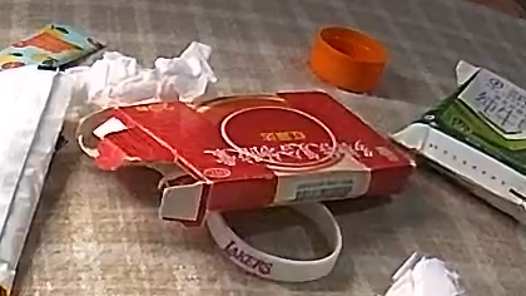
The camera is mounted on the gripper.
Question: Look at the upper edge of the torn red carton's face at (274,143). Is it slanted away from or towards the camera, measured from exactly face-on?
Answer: Away

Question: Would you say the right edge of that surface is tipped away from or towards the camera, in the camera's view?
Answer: Away

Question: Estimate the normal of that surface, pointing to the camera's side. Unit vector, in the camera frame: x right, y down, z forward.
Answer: (0.28, -0.87, -0.41)

